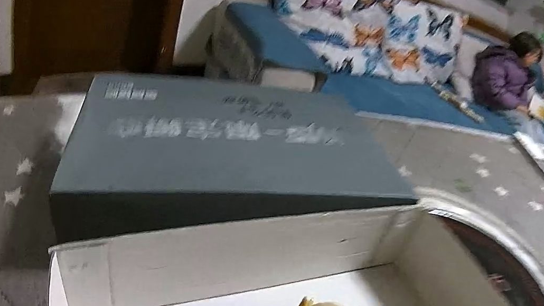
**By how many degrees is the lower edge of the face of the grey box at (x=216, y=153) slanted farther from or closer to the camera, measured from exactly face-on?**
Closer by 58°

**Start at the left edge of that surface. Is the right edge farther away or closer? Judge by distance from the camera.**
Farther away

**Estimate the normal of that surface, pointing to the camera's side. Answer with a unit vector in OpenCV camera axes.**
x=0.21, y=-0.84, z=-0.50

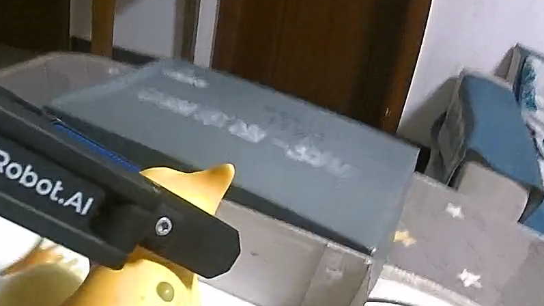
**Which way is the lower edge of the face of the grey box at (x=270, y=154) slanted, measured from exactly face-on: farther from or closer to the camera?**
Closer

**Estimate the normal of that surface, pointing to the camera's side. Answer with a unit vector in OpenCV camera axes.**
x=0.21, y=-0.87, z=-0.44

